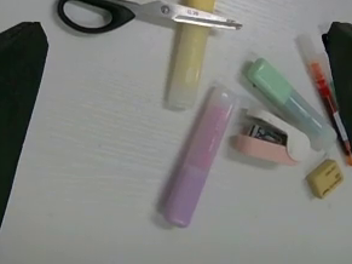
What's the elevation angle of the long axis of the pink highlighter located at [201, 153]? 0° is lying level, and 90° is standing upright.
2 degrees

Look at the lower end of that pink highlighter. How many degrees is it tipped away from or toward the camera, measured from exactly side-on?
toward the camera by 6 degrees

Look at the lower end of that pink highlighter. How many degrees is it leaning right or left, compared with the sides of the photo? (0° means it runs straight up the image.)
left by 23 degrees

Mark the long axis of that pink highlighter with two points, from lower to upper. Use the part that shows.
[172, 224] and [228, 89]

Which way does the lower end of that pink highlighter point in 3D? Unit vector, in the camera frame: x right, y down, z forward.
[-0.42, 0.90, -0.11]

